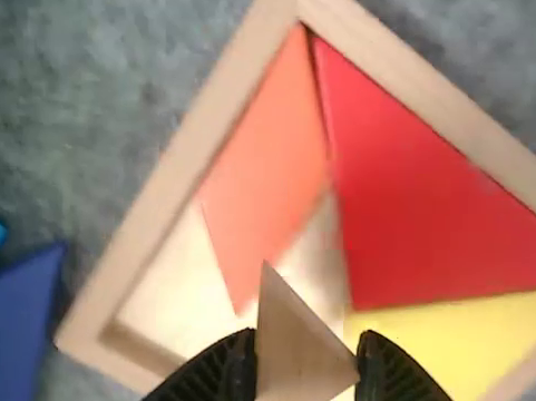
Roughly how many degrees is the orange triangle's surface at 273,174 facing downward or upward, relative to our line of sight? Down by 14°.
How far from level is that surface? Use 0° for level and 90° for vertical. 3°.
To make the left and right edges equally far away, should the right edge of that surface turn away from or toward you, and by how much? Turn it away from me by 4°.
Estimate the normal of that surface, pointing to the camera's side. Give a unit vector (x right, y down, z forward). [-0.08, 0.30, -0.95]
